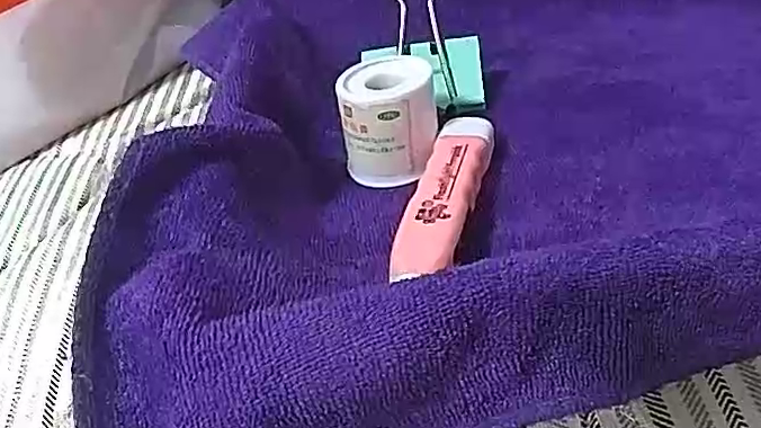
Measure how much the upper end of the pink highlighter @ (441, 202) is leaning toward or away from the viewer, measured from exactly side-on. 54° away from the viewer
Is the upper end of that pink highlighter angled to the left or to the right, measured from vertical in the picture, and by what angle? 21° to the right
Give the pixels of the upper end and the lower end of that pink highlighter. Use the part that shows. (474, 119) and (410, 287)
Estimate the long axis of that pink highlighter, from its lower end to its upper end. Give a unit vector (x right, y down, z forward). [0.27, -0.58, 0.77]
